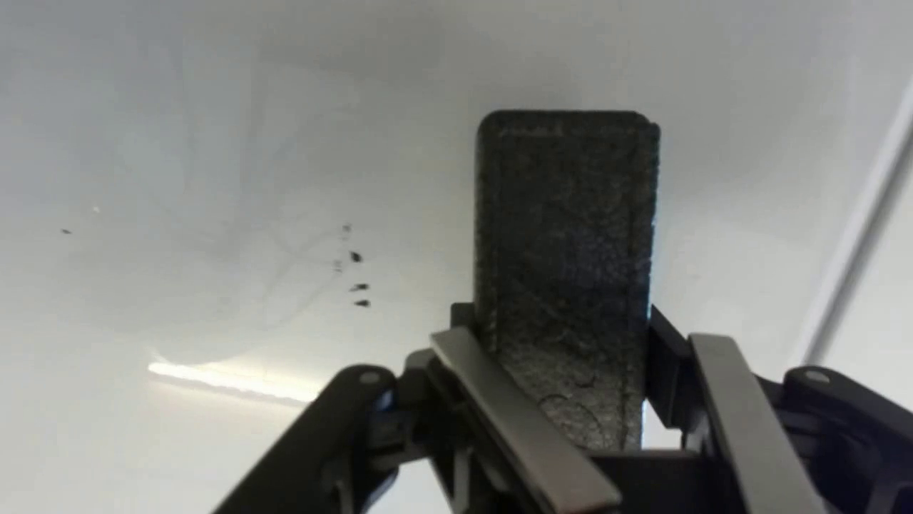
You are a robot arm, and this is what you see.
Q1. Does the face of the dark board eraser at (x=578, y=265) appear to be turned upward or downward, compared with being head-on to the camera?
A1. Downward.

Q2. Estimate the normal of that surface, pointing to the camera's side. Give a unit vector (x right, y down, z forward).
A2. [-0.01, 0.15, -0.99]

